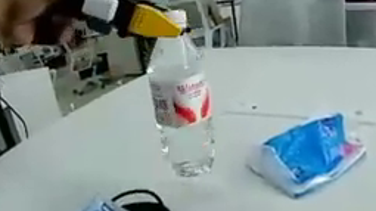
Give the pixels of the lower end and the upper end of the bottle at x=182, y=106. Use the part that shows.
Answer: x=196, y=175 and x=170, y=36
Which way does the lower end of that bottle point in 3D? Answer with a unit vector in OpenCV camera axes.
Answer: x=0.17, y=0.93, z=0.31
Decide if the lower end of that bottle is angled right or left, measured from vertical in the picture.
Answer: Right.
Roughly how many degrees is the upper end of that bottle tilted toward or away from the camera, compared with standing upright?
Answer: Away by 1 deg.
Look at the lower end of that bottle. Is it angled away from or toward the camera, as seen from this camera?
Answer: Away.
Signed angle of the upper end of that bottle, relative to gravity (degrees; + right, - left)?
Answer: 1
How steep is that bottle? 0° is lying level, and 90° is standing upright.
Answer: 88 deg.
